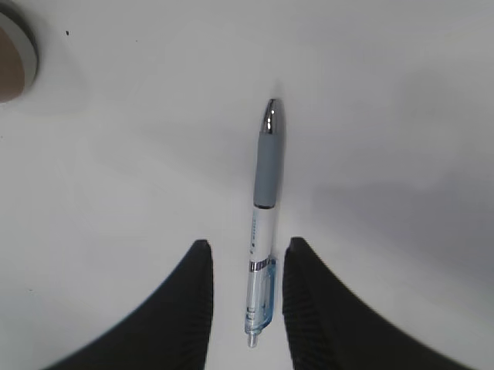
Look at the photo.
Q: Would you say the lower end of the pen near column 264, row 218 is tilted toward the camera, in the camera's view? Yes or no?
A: no
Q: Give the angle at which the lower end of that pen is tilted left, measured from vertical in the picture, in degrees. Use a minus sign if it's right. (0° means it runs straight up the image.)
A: 3
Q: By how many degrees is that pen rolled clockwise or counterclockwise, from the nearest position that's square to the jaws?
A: clockwise by 2 degrees
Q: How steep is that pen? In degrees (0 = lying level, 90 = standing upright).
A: 0 degrees
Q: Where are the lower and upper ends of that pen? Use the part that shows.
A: column 257, row 347 and column 272, row 99
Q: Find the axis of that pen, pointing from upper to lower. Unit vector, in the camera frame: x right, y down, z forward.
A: [-0.04, 0.92, 0.39]
